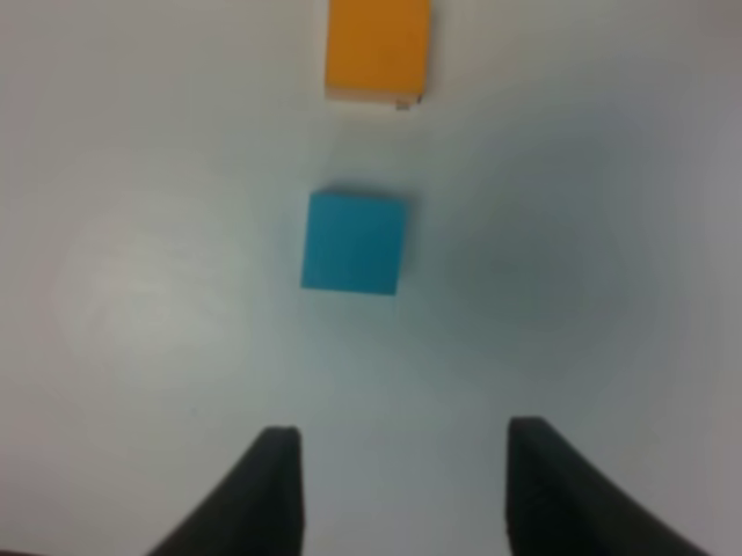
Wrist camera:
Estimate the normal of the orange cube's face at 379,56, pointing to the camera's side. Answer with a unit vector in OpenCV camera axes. x=0.09, y=0.06, z=-0.99
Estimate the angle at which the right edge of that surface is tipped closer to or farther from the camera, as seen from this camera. 6 degrees farther from the camera
